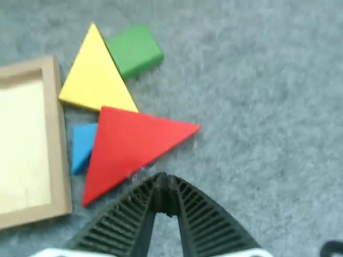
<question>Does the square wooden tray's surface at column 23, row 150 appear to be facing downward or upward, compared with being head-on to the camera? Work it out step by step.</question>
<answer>Normal (right, down, forward): x=-0.12, y=-0.30, z=-0.95
Result: up</answer>
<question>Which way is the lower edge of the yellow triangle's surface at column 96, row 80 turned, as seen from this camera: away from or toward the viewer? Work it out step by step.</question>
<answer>Normal (right, down, forward): x=-0.13, y=-0.31, z=-0.94
Result: toward</answer>
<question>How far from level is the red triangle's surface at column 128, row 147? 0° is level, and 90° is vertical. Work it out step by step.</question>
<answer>Normal (right, down, forward): x=0.00, y=-0.07, z=-1.00
Up: x=-0.12, y=-0.30, z=-0.95
Result: 15 degrees</answer>
